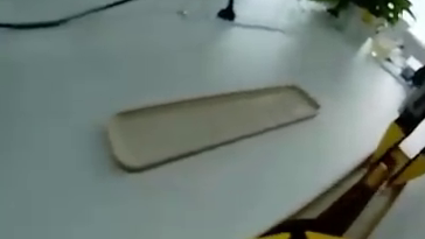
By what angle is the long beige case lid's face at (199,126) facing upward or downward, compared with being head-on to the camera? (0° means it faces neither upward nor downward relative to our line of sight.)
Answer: 47 degrees up
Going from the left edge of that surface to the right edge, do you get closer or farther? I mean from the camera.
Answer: farther
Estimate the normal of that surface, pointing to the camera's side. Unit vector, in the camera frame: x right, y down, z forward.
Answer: (0.24, -0.74, -0.63)
